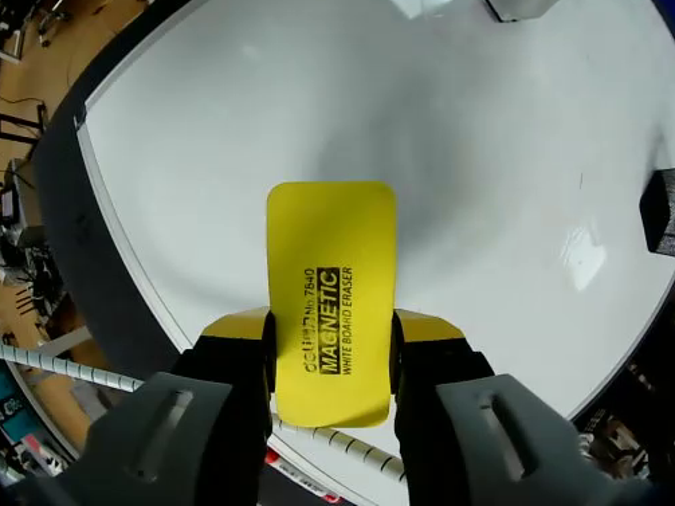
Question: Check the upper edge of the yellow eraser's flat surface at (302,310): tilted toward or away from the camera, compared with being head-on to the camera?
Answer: Toward

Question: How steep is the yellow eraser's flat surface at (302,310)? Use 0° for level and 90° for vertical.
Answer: 5 degrees

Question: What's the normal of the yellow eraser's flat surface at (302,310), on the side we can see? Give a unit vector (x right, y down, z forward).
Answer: x=-0.06, y=0.11, z=-0.99

